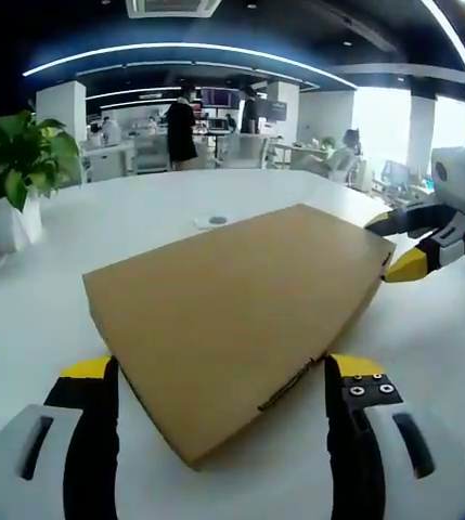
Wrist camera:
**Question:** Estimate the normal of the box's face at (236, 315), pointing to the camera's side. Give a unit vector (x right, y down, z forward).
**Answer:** x=0.06, y=-0.83, z=-0.56

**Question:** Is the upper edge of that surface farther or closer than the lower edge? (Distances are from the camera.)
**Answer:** farther

